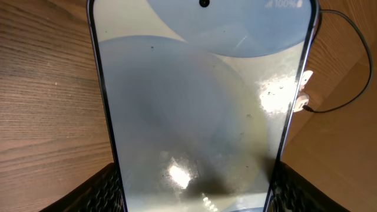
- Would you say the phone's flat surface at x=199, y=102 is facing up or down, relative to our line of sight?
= Down
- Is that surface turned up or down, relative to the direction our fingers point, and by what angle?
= Up by 4 degrees
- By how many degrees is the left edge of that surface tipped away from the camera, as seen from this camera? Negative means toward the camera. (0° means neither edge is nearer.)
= -4
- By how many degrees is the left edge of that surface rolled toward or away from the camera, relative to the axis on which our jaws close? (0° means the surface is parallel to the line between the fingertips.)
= Toward by 1 degree
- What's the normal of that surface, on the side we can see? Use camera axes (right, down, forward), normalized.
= x=0.01, y=0.38, z=-0.93
